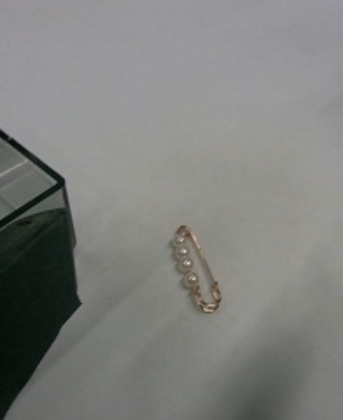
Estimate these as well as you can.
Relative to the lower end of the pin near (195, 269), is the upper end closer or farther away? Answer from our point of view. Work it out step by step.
Ends: upper (177, 228); lower (213, 311)
Axis, lower to upper (right, down, forward): (-0.33, -0.76, 0.56)
Result: Farther away
